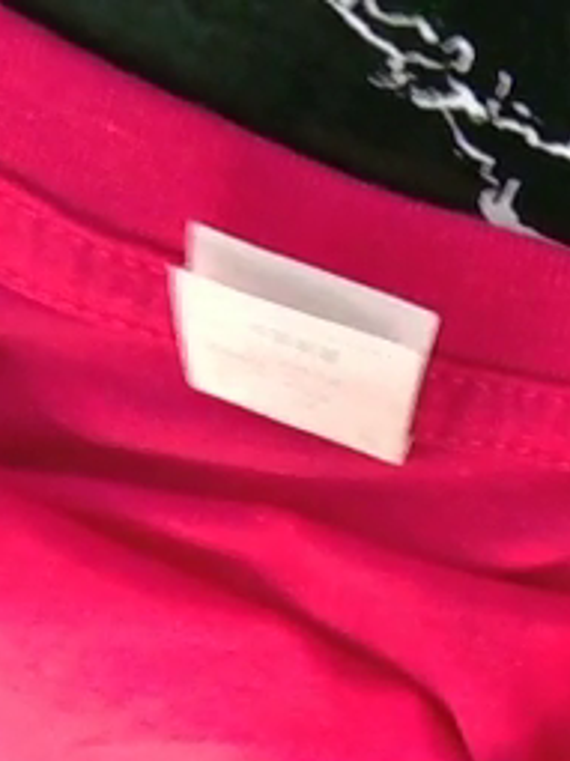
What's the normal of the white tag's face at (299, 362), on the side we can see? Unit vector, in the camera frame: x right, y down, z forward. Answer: (-0.34, 0.83, -0.44)
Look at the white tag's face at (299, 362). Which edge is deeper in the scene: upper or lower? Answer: lower
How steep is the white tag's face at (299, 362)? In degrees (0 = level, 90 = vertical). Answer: 36 deg
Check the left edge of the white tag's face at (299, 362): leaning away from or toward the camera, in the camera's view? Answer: away
